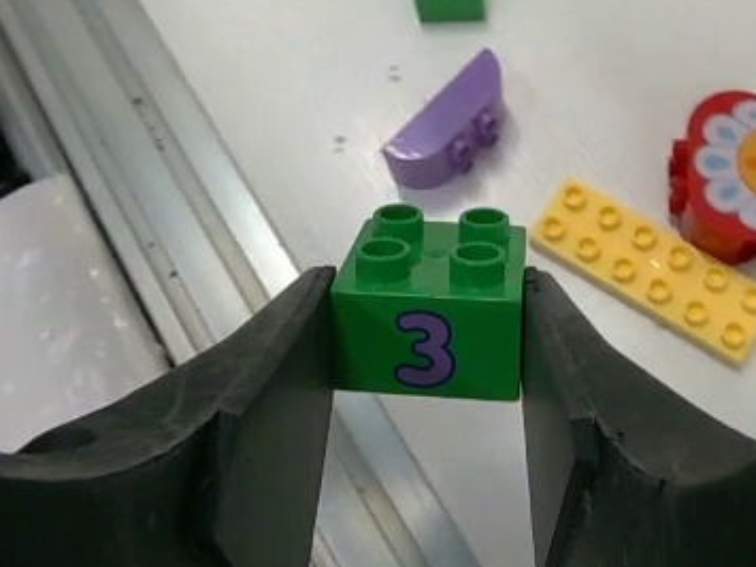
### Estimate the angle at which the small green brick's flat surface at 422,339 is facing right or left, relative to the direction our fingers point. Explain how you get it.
Normal (right, down, forward): (-0.17, 0.52, -0.84)
Fingers: (0.06, -0.83, 0.55)
Result: Left by 5°

